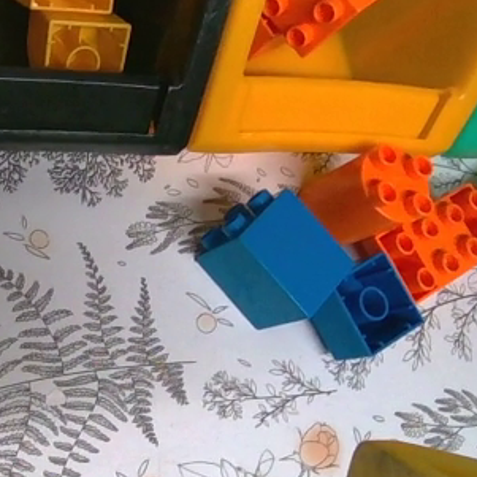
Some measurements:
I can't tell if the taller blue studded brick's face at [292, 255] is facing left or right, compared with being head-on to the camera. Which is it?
right
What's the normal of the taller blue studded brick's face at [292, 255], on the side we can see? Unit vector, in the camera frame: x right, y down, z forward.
(0.51, -0.26, -0.82)
